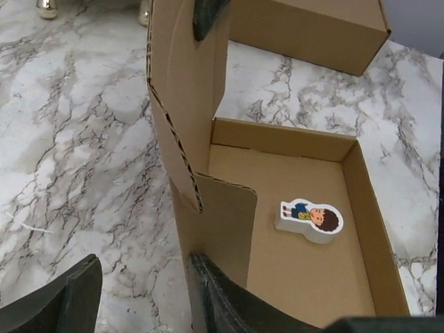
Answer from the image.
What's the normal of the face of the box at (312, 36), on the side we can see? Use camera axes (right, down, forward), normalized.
x=-0.15, y=0.71, z=-0.69

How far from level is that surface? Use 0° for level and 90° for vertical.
87°

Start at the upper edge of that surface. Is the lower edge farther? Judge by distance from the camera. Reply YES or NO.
YES

